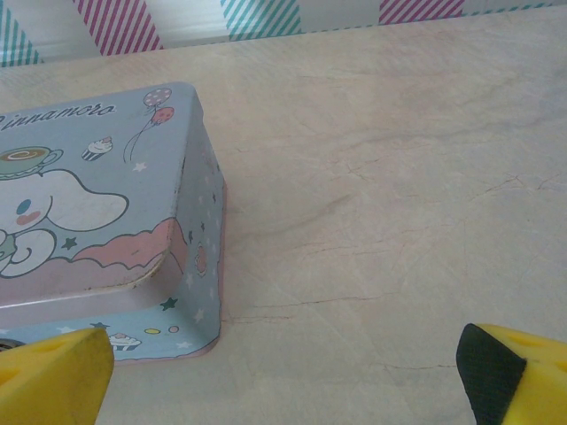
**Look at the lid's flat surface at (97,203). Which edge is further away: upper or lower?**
upper

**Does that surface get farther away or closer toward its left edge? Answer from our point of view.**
farther away

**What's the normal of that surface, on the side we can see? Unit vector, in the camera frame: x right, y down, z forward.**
x=-0.14, y=-0.63, z=-0.77

